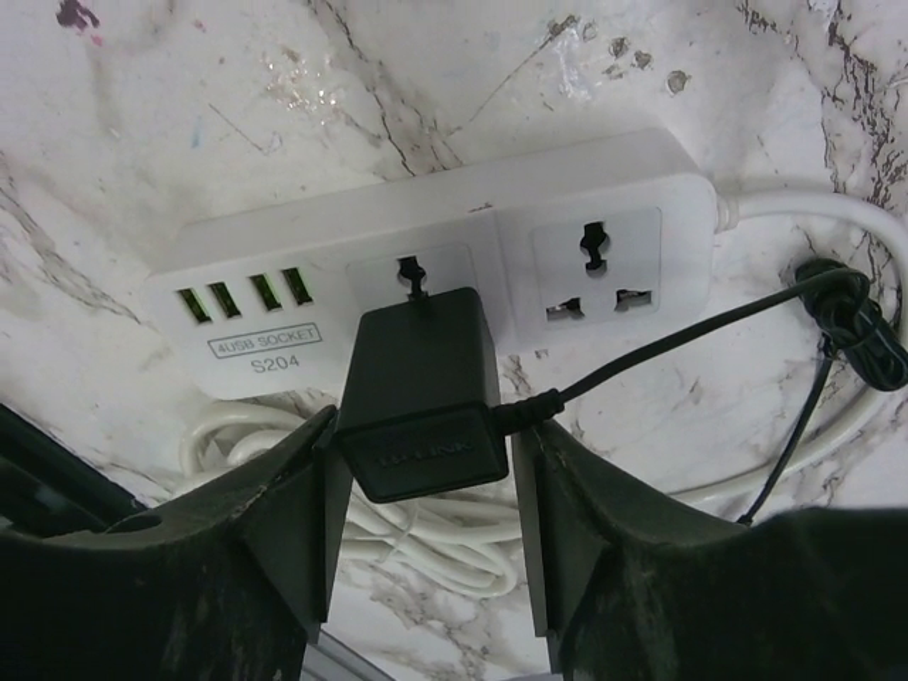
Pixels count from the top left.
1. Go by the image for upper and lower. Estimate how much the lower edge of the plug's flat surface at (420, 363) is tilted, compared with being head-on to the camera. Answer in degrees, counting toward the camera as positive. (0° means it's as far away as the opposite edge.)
53
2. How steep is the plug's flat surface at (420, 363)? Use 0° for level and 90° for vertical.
86 degrees.
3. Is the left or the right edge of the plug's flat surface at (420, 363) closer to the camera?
Right.
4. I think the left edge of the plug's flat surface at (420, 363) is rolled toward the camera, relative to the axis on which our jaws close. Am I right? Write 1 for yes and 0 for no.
0
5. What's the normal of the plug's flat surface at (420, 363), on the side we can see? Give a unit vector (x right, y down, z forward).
(-0.25, -0.79, -0.56)
